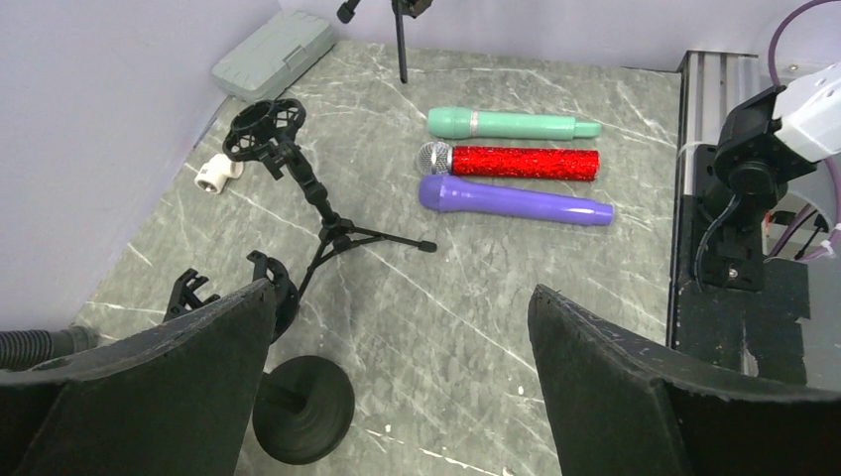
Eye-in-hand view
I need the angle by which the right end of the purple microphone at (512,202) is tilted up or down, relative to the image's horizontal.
Down by 7°.

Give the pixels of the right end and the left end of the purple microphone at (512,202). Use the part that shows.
(612,214) and (419,191)

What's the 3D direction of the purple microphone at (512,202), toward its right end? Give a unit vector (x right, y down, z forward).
x=0.98, y=0.13, z=-0.15

